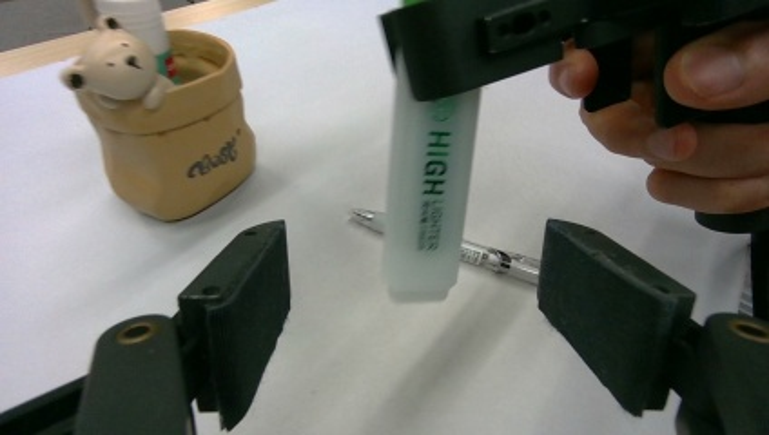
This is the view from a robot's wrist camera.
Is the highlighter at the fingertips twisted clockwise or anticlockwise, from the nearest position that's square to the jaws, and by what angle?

Clockwise by 5°.

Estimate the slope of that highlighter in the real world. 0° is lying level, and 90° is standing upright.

63°.

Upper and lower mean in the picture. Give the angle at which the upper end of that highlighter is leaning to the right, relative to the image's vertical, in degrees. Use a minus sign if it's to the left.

8

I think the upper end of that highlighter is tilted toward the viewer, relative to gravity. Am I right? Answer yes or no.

No.

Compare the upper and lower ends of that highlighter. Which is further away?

The lower end.

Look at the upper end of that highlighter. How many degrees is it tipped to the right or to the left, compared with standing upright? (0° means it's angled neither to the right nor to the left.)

To the left by 5°.

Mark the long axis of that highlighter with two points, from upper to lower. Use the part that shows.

x=445, y=57 and x=412, y=304

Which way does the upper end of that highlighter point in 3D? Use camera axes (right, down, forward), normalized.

x=0.09, y=-0.93, z=-0.35

